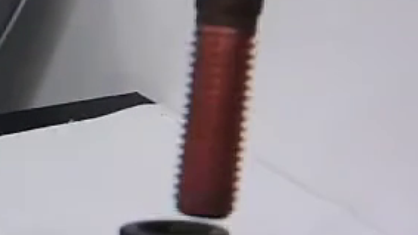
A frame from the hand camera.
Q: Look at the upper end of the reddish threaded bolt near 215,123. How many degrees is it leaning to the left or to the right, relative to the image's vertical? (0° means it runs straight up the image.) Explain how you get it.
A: Ends: upper 227,27; lower 203,217
Result: 7 degrees right
